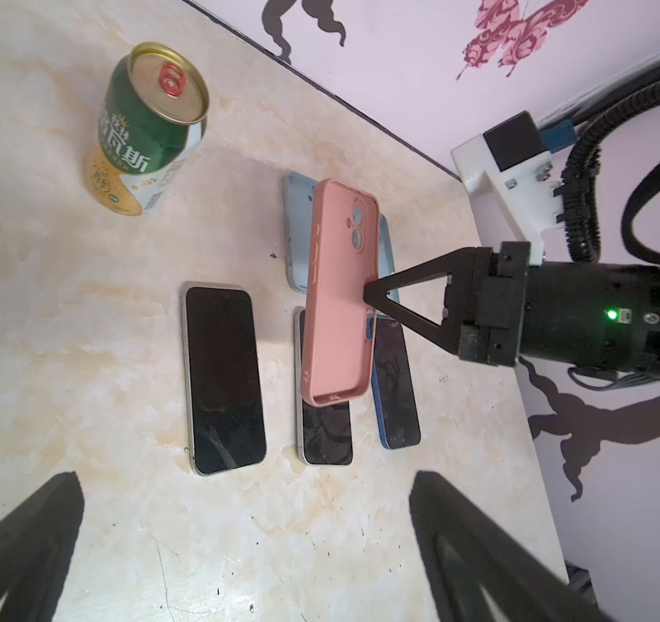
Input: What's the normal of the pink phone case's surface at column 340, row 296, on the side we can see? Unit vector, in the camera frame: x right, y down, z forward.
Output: [0.79, 0.06, -0.61]
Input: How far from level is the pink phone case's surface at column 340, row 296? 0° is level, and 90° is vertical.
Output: 19 deg.
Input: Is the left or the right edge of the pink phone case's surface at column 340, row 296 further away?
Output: Right.
